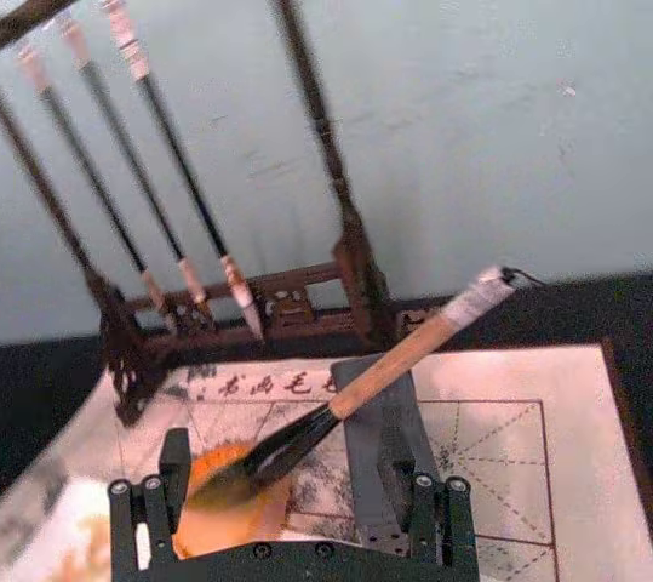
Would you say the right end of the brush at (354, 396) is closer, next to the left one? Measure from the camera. yes
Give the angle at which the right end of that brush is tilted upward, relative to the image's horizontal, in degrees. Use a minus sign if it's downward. 38
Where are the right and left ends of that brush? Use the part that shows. (513, 271) and (195, 519)
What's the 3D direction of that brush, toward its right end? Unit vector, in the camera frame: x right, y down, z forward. [0.67, -0.65, -0.35]
